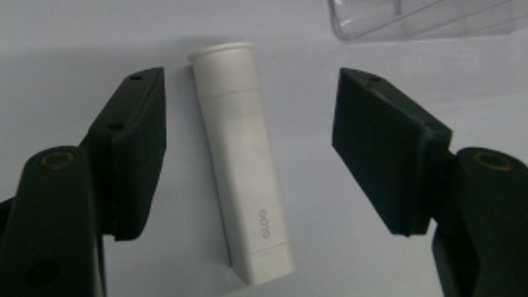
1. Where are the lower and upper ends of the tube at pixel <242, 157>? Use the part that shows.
<268, 282> and <219, 44>
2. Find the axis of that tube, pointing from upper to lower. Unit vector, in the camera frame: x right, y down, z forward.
[0.20, 0.97, 0.12]
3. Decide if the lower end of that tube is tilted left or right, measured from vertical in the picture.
right
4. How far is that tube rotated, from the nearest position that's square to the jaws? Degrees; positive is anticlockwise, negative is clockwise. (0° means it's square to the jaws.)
12
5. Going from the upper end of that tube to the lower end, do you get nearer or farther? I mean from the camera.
farther
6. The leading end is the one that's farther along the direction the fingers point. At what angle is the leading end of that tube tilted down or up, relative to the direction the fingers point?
70 deg up
